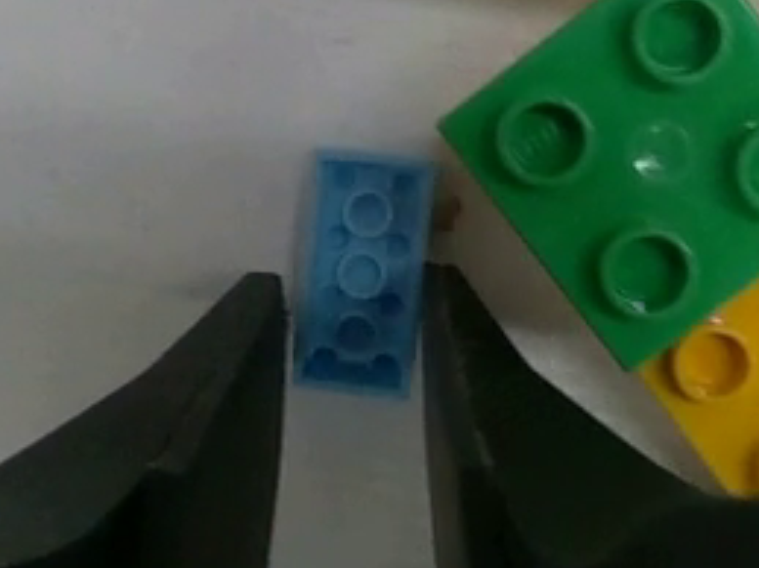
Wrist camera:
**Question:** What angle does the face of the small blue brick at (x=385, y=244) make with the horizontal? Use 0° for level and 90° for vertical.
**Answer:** 3 degrees

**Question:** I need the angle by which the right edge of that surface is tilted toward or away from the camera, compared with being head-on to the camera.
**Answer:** 5 degrees toward the camera

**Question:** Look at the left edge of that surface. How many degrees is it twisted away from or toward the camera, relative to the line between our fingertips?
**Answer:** 4 degrees away from the camera

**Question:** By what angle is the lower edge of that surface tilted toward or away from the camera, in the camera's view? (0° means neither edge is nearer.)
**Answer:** 4 degrees away from the camera

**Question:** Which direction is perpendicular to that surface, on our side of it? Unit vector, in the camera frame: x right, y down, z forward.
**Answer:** x=-0.08, y=0.10, z=-0.99

